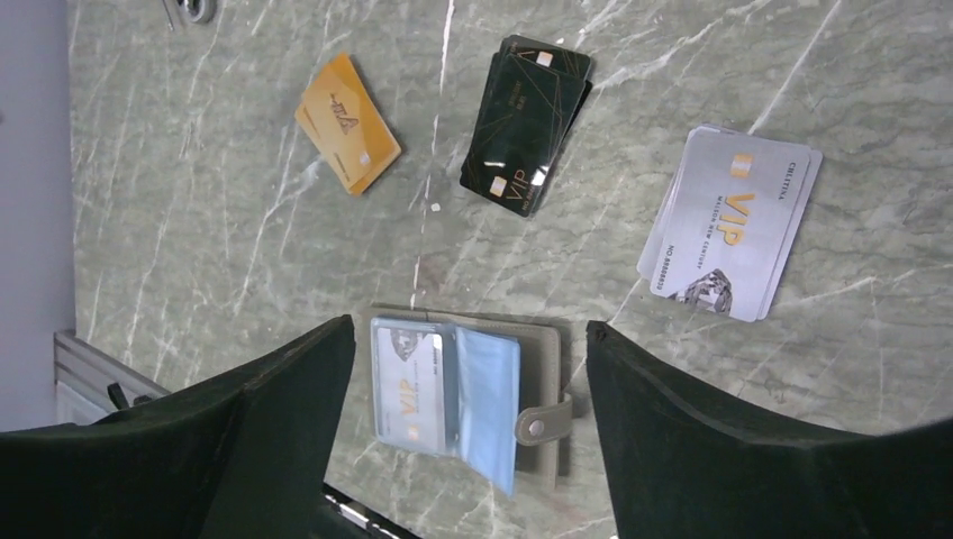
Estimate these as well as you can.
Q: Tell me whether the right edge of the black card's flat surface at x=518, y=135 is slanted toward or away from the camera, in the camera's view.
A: Toward the camera
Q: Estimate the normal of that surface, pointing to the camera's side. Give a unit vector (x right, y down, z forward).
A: x=-0.48, y=0.11, z=-0.87
